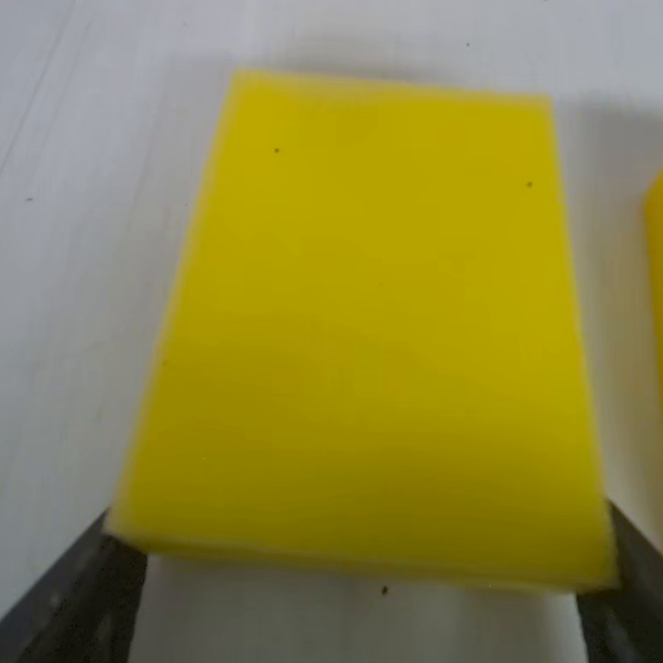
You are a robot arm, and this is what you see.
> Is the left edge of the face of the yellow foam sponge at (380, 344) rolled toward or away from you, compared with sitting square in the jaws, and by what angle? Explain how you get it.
Normal (right, down, forward): [0.01, -0.39, -0.92]
Line between the fingertips: [1.00, 0.00, -0.04]
Result: 3 degrees toward me
